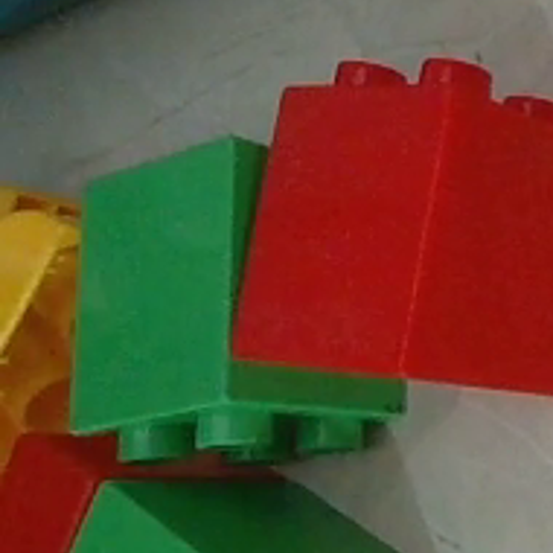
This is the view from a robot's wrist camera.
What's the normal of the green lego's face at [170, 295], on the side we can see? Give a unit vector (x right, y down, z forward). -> x=-0.76, y=-0.18, z=-0.62
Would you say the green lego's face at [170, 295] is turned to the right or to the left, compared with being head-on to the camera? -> To the left.
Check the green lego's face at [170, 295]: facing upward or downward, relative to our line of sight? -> Upward.
